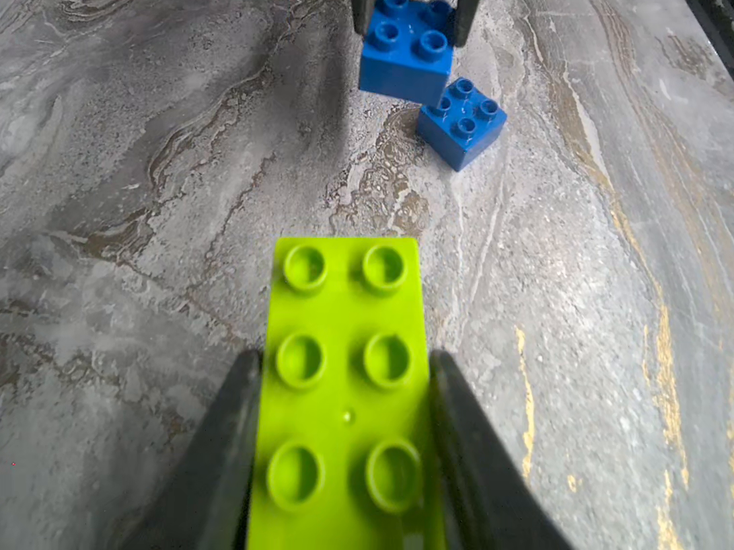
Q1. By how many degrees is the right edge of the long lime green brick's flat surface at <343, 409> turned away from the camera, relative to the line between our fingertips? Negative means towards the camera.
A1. 0

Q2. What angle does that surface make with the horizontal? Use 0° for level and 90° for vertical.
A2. 2 deg.

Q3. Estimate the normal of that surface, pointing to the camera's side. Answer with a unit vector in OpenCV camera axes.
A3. (0.03, -0.35, -0.94)

